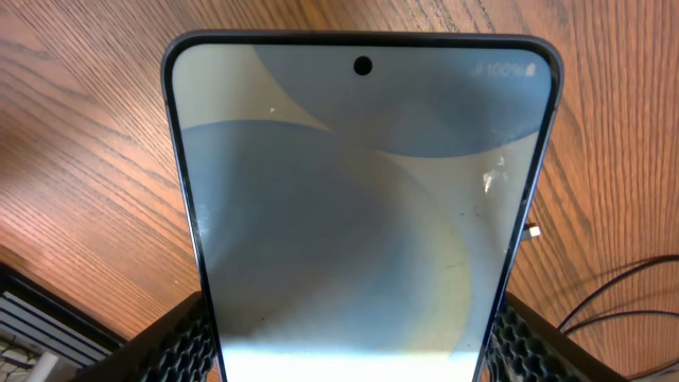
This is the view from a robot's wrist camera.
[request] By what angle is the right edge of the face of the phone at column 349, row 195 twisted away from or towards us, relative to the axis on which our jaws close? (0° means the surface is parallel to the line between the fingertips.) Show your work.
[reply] Normal (right, down, forward): [-0.04, 0.39, -0.92]
Line between the fingertips: [1.00, 0.01, 0.00]
Result: Towards by 2°
